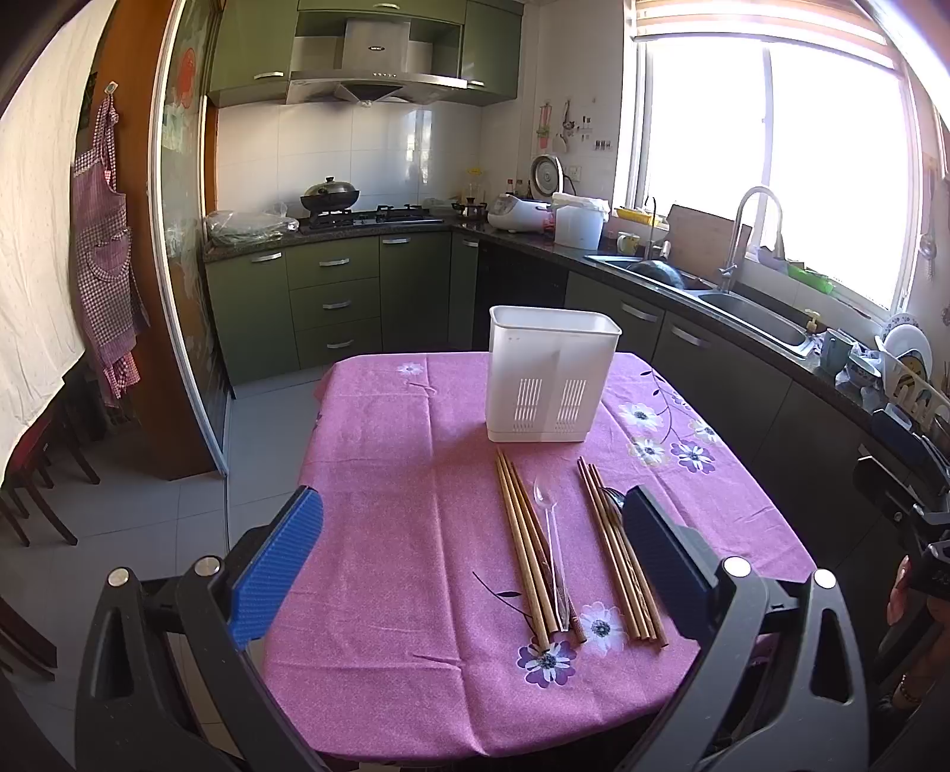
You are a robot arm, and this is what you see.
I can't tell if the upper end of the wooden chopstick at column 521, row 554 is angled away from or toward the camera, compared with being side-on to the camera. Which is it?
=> away
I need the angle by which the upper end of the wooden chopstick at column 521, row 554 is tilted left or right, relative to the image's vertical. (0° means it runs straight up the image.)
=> left by 14°
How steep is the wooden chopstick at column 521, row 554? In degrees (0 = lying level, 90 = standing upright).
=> 1°
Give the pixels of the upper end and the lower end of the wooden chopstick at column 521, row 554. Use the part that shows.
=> column 496, row 456 and column 545, row 650
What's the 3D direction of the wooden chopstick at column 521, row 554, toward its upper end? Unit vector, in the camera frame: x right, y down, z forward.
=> (-0.12, -0.52, 0.85)
